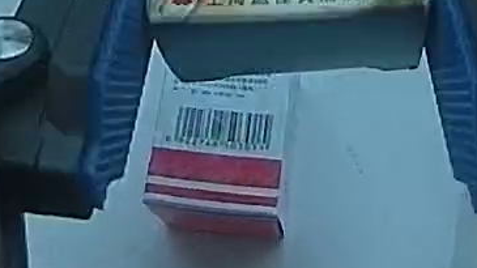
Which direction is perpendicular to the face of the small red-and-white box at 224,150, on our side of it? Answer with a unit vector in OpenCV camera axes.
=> (-0.10, -0.28, -0.96)
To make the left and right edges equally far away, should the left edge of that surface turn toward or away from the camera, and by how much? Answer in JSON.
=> {"turn": "toward", "degrees": 7}
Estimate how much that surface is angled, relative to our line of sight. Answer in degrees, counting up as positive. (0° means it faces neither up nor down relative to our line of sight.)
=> 15
